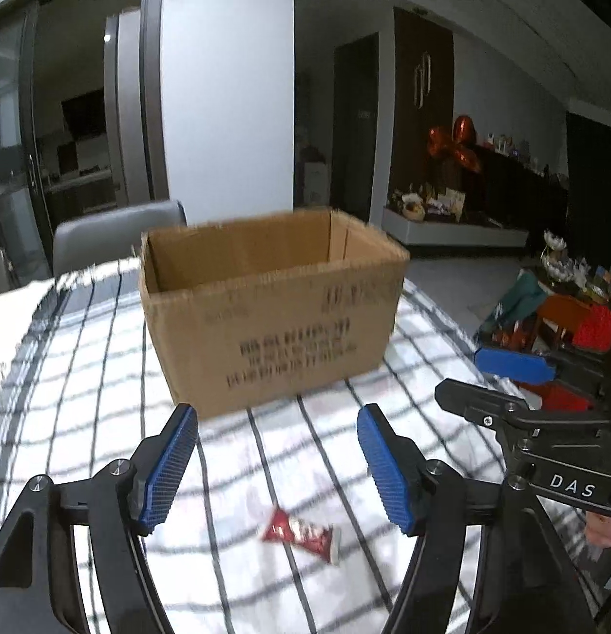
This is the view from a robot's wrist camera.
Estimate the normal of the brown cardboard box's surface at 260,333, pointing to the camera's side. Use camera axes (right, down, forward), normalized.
(0.41, 0.57, -0.71)

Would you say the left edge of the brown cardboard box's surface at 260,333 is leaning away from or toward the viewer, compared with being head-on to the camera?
Toward the viewer

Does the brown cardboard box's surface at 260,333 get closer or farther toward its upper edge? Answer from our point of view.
Closer

